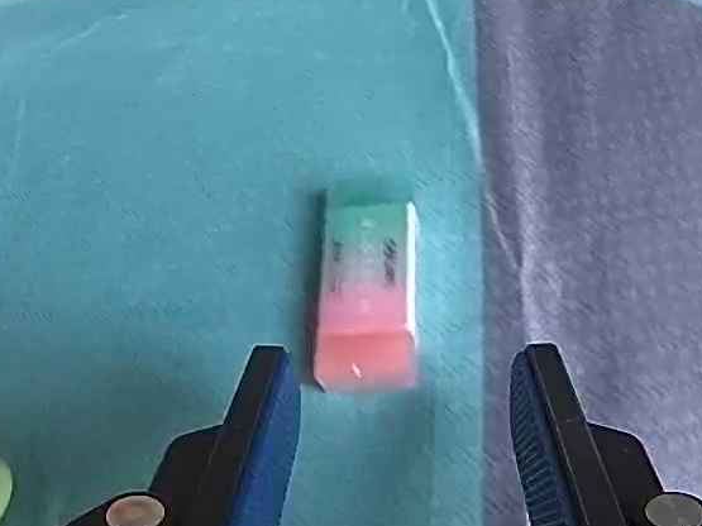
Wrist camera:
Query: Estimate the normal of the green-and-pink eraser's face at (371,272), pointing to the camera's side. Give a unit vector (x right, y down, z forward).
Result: x=-0.22, y=-0.49, z=-0.84
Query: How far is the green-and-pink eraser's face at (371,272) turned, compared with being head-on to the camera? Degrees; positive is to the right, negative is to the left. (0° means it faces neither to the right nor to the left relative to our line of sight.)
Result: -13
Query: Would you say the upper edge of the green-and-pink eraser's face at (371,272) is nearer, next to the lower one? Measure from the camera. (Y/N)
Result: N
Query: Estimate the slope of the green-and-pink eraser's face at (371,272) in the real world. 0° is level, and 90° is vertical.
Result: 0°.
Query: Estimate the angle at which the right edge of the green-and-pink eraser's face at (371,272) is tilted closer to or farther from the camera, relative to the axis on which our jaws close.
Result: Closer to the camera by 9°.
